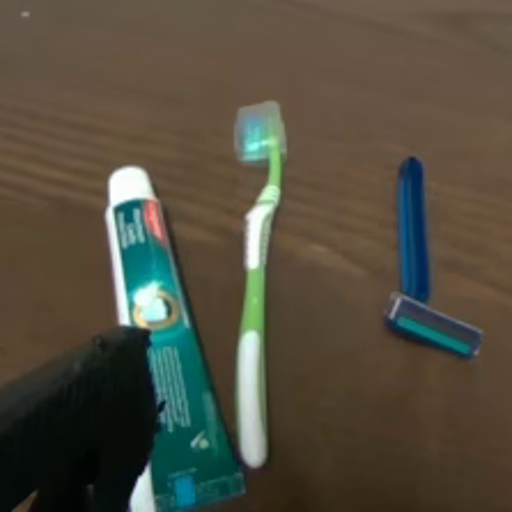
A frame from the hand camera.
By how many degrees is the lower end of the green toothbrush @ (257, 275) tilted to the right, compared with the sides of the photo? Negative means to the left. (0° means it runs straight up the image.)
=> -4
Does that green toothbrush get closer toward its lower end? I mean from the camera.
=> yes
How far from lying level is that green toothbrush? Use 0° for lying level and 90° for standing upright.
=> 0°
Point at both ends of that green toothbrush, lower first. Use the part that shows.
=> (243, 468) and (269, 101)
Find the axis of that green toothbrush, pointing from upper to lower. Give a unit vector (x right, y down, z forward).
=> x=-0.03, y=0.72, z=-0.69
